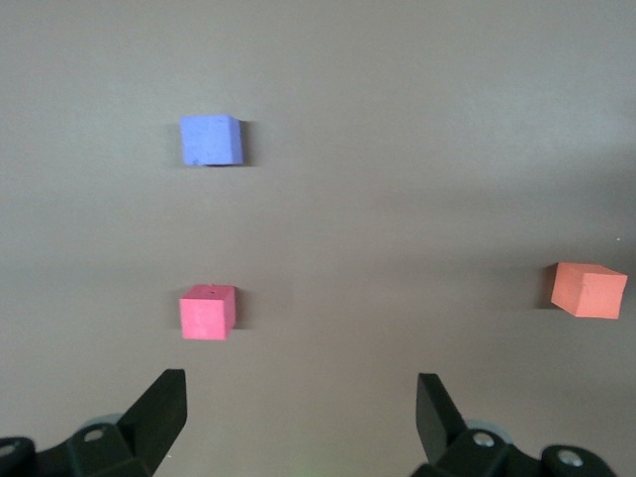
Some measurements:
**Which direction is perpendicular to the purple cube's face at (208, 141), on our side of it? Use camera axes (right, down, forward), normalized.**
(-0.01, 0.21, -0.98)

